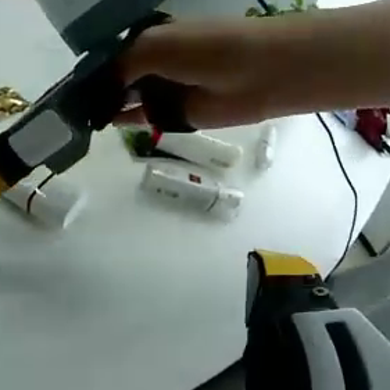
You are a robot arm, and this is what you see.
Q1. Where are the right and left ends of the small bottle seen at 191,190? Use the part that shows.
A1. 239,207 and 143,172

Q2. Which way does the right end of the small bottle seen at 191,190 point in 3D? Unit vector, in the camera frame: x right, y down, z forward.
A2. (0.88, 0.33, 0.34)

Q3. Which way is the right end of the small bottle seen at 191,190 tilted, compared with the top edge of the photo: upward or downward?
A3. down

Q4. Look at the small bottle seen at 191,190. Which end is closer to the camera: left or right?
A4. left

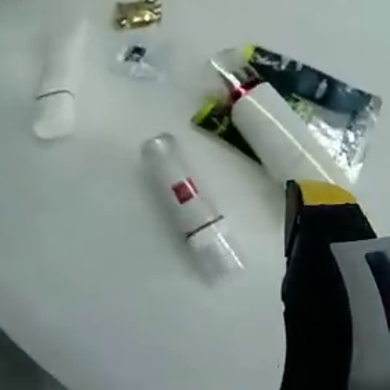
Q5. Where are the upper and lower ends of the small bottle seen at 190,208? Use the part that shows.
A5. 151,139 and 228,276

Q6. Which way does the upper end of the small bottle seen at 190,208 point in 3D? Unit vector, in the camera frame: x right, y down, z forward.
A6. (-0.48, -0.84, 0.25)

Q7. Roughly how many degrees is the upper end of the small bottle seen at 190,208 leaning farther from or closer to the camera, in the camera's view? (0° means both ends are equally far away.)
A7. 14° farther

